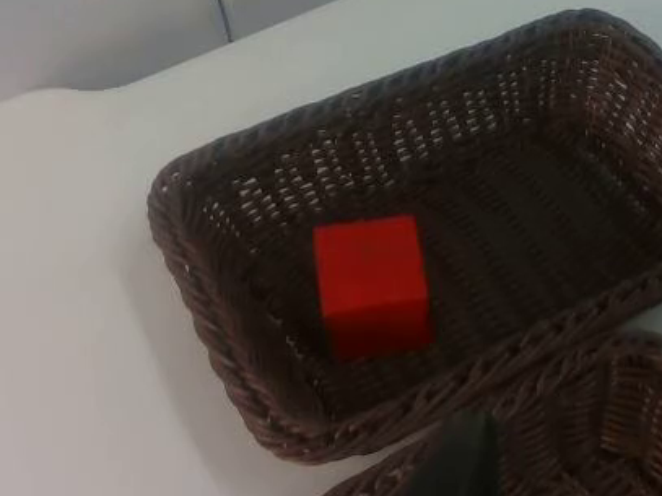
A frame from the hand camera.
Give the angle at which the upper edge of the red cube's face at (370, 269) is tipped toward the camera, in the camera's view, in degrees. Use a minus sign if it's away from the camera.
-33

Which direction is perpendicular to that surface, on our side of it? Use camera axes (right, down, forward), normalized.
[-0.12, -0.55, -0.82]

